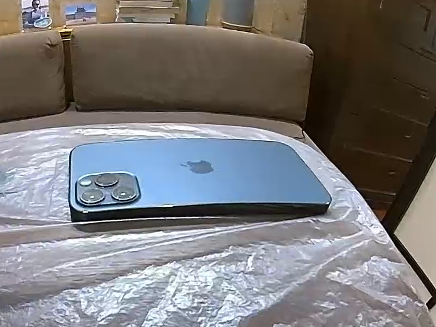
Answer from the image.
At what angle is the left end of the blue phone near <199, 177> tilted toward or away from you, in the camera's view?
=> toward me by 15°
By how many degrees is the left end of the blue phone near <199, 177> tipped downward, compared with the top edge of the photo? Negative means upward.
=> -1
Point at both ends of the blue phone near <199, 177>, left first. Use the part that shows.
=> <66, 181> and <331, 186>
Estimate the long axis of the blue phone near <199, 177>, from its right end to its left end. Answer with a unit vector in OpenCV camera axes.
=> (-0.96, -0.02, -0.27)
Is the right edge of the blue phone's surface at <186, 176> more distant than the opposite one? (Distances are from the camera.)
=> yes
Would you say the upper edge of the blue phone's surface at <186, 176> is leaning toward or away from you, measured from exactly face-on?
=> away from me
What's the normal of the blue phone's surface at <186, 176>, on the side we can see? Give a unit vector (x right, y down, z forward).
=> (0.16, -0.85, -0.51)
